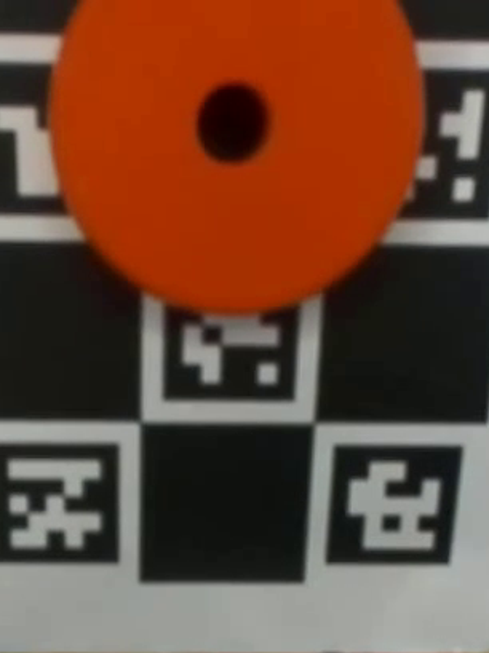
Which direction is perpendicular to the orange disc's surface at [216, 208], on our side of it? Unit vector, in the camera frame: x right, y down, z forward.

x=0.12, y=0.16, z=-0.98

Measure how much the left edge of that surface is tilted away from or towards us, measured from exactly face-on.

6 deg towards us.

